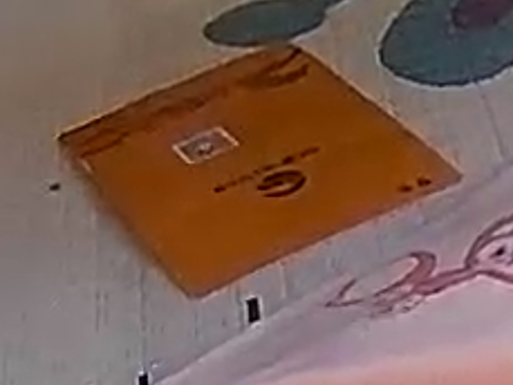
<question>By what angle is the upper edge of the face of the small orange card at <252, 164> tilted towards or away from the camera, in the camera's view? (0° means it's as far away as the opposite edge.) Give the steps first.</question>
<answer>Normal (right, down, forward): (-0.18, -0.85, -0.50)
Result: 61 deg away from the camera.</answer>
